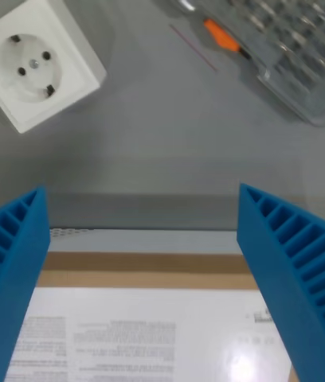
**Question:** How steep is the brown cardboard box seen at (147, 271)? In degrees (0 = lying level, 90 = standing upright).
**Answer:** 0°.

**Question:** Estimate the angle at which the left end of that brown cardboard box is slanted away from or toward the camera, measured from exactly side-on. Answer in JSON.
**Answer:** {"direction": "toward", "degrees": 1}

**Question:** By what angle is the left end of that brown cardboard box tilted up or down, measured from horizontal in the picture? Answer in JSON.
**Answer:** {"direction": "up", "degrees": 1}

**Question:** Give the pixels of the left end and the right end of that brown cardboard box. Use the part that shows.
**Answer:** (38, 269) and (256, 274)

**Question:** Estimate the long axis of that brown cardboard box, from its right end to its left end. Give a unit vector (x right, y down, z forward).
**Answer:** [-1.00, -0.02, -0.04]

